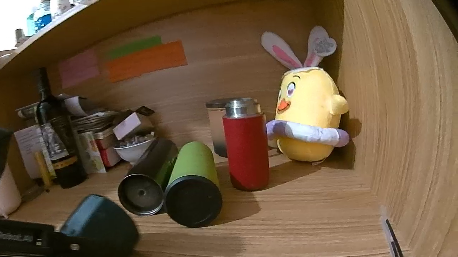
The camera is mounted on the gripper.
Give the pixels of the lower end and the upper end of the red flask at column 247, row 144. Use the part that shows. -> column 251, row 190 and column 241, row 98
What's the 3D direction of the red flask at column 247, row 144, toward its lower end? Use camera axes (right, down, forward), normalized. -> [0.13, 0.98, 0.18]
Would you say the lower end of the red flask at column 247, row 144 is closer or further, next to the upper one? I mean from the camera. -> Further.
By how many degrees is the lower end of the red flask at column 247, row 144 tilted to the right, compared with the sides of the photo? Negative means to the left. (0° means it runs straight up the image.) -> 6
